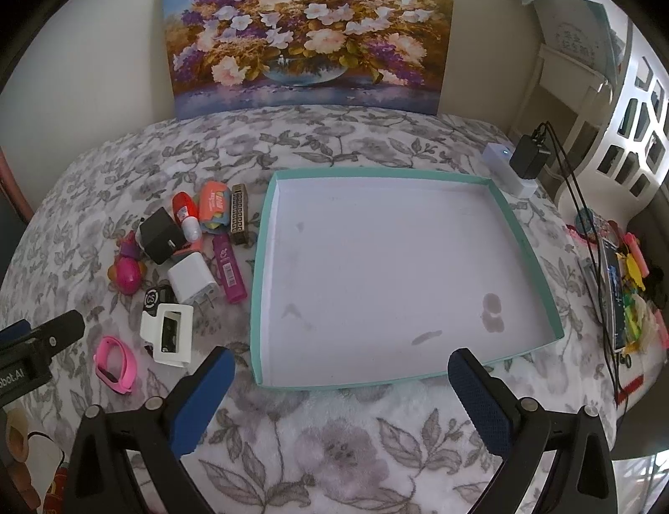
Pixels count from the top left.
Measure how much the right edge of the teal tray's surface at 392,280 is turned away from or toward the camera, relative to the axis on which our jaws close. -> away by 1 degree
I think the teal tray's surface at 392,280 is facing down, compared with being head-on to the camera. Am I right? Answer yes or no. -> no
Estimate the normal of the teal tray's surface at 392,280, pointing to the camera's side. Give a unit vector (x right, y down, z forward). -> (0.01, -0.55, -0.83)
